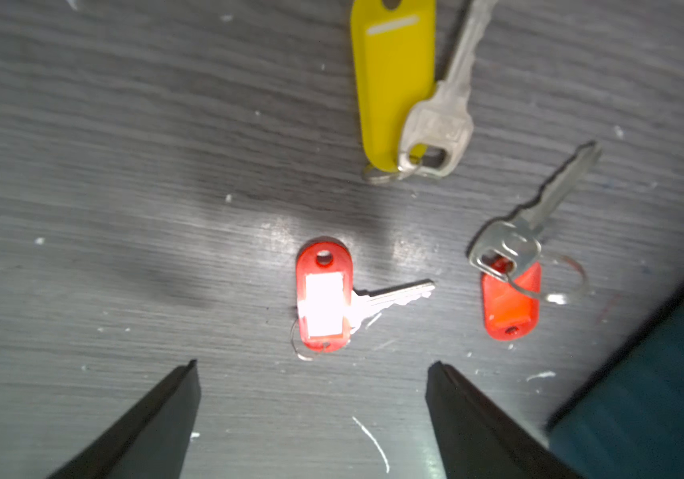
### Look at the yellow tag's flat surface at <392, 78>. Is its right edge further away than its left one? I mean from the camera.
yes

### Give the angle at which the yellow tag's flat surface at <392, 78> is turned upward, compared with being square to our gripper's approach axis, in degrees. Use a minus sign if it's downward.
-2

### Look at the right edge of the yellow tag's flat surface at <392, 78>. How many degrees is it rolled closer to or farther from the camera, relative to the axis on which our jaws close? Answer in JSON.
{"direction": "farther", "degrees": 4}

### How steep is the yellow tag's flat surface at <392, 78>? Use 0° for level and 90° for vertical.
1°

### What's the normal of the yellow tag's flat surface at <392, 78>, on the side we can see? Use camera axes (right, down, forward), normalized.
[0.18, 0.50, -0.85]

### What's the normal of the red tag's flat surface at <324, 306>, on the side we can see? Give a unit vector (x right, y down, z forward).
[0.20, 0.44, -0.87]

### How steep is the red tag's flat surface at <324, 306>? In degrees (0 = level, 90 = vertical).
5°

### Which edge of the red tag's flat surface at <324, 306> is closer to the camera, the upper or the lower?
upper

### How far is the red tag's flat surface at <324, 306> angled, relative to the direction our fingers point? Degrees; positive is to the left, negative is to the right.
-5

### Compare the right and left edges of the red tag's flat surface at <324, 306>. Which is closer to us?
left

